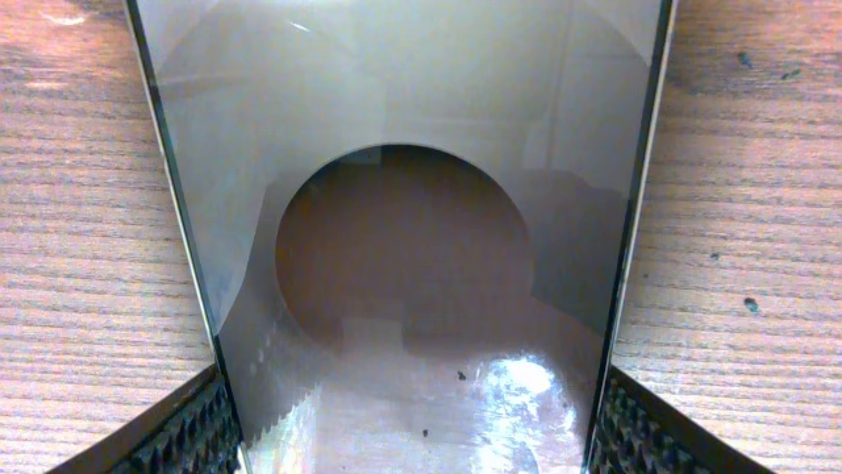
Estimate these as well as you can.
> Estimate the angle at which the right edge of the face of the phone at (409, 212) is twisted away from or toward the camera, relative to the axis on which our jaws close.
1 degree toward
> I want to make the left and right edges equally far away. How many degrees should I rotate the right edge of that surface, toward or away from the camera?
turn it 3 degrees away from the camera
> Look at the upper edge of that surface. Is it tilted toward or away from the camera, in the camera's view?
toward
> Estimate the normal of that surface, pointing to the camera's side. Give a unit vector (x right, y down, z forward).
x=-0.03, y=0.37, z=-0.93
